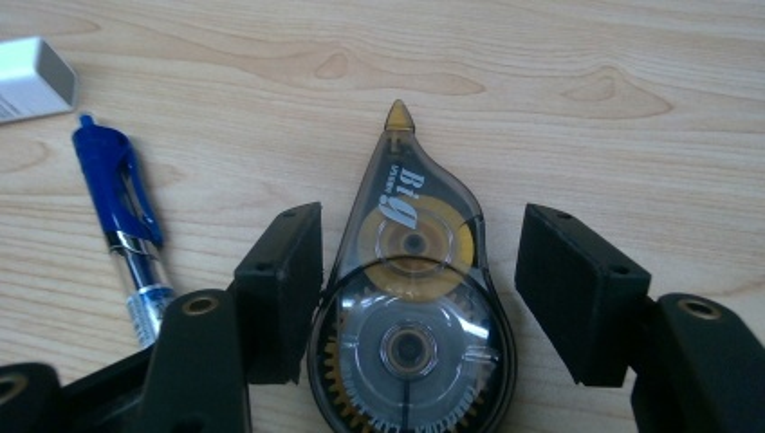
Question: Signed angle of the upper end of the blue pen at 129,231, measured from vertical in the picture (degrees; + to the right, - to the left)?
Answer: -17

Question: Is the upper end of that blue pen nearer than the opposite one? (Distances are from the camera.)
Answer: Nope.

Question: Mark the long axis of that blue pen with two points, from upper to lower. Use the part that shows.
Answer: 94,115 and 162,340

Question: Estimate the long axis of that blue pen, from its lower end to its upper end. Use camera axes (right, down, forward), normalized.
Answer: (-0.50, -0.77, 0.39)

